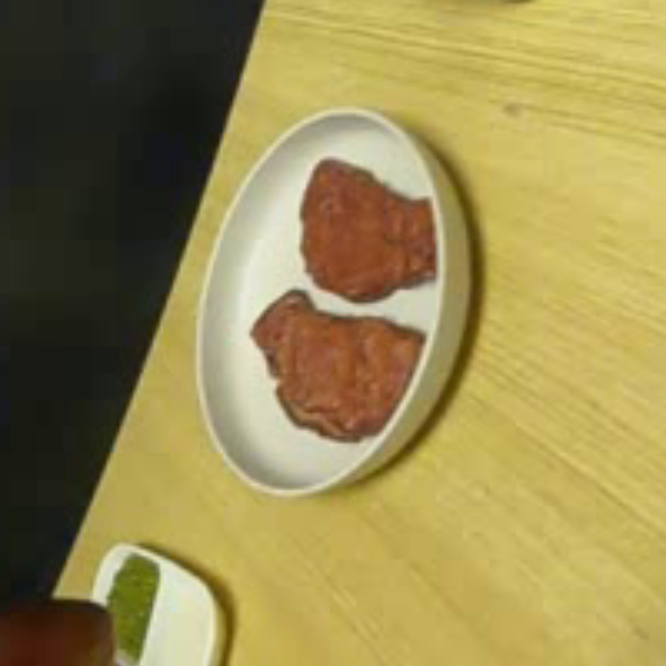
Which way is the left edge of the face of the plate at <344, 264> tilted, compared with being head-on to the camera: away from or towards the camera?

Away

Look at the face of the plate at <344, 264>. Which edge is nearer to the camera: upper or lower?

Lower

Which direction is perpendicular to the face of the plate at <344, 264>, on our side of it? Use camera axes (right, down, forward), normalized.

(-0.81, -0.14, -0.57)

